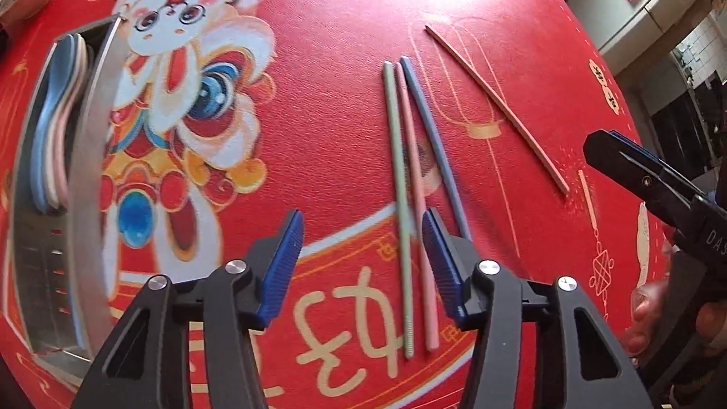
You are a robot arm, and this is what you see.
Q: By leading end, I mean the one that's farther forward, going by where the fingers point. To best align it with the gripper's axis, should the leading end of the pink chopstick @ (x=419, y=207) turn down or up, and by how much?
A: Turn it 51° down.
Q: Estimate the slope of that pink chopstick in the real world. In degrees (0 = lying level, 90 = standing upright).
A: 0°.
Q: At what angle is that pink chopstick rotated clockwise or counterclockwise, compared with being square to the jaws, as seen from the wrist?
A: 5° counterclockwise.
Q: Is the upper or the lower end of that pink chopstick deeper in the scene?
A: The upper end.
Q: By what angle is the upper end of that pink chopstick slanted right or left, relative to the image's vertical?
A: 7° left.
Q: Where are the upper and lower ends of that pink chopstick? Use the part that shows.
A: (x=398, y=62) and (x=431, y=351)
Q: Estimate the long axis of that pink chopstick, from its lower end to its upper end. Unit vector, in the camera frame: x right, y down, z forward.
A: [-0.07, -0.98, 0.18]
